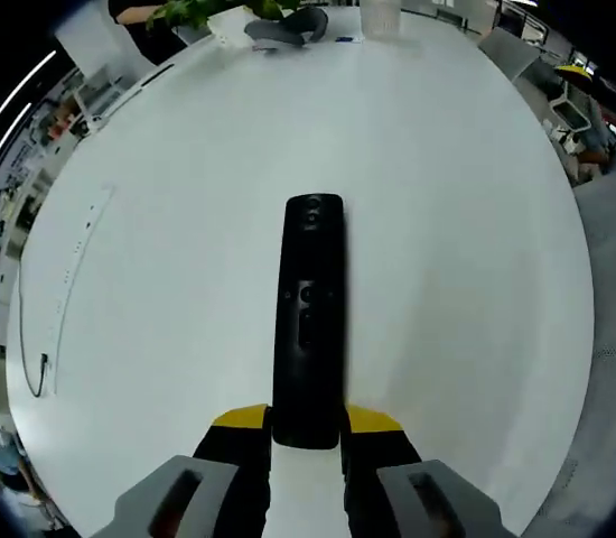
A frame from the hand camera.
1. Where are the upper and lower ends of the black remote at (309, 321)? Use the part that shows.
(315, 193) and (303, 448)
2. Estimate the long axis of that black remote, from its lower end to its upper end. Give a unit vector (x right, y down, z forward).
x=0.05, y=-0.95, z=0.32
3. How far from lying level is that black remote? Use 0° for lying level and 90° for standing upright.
0 deg
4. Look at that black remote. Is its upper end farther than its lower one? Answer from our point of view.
Yes
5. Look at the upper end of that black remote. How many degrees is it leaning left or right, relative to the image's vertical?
Right by 3 deg
